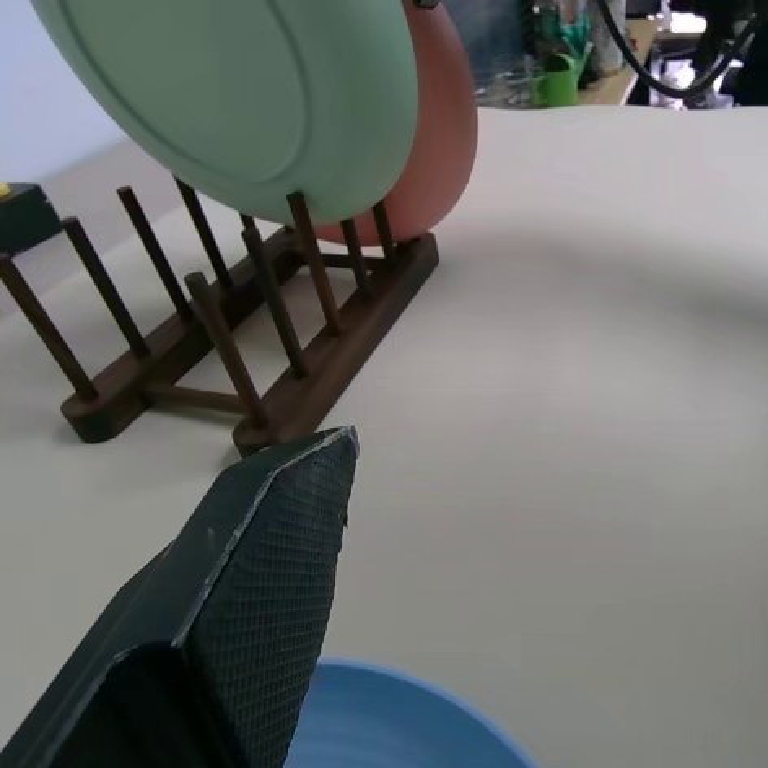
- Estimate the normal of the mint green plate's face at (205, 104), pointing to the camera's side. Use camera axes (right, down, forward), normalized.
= [-0.43, 0.66, -0.62]
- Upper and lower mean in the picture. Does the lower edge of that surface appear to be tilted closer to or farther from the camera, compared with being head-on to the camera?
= Farther
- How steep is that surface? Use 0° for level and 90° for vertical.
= 87°
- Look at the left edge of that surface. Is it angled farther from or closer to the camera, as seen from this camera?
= Farther
